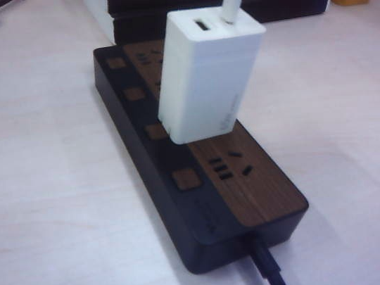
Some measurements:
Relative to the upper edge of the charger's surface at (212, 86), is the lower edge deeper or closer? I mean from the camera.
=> Deeper.
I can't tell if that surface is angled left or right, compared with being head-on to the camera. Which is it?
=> Right.
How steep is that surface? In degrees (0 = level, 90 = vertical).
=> 90°.
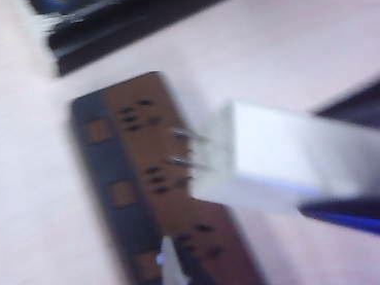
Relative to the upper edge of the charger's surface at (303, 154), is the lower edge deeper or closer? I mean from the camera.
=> Closer.
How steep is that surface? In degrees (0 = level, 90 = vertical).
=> 7°.
